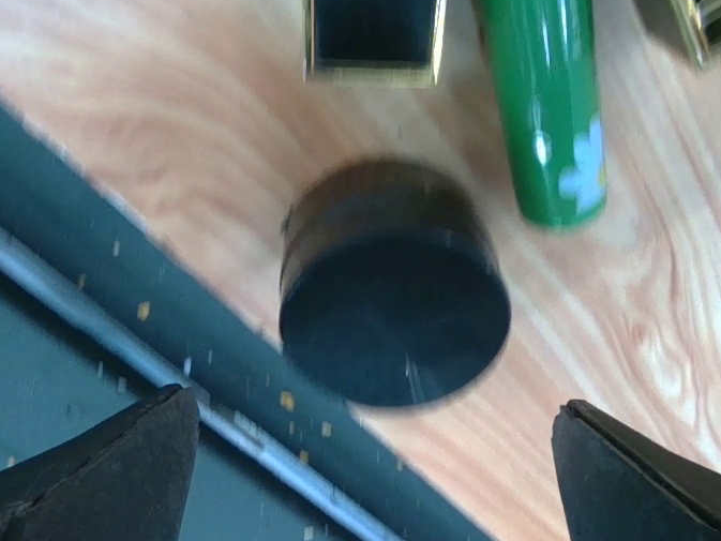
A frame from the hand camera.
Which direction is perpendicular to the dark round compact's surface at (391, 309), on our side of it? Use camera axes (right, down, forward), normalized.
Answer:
(0.04, 0.49, -0.87)
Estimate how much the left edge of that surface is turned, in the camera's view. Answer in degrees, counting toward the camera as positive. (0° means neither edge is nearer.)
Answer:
5
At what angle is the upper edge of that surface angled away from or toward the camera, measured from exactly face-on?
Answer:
Toward the camera by 33°
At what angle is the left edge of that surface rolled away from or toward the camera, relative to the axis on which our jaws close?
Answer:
Toward the camera by 4°
